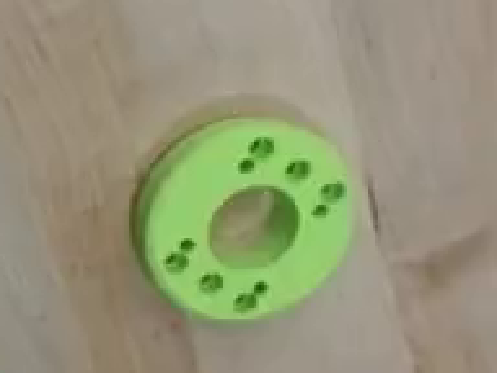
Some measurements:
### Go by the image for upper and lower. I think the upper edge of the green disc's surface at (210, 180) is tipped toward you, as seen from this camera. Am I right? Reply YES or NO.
YES

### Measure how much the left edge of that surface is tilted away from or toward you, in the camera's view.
25° toward me

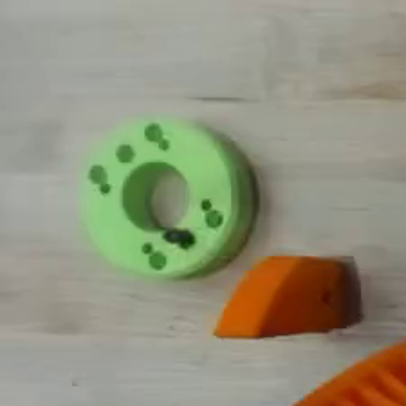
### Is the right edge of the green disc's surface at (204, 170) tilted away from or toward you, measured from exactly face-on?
Toward me

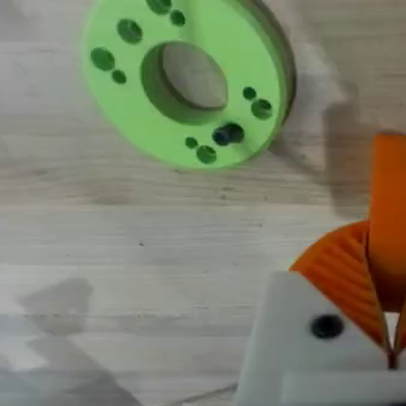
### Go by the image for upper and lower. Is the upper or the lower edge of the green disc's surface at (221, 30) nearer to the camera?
The upper edge

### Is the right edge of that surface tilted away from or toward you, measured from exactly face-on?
Toward me

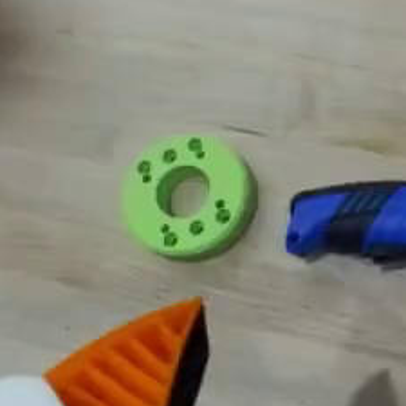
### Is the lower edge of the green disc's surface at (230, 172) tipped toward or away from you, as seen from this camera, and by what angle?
23° toward me

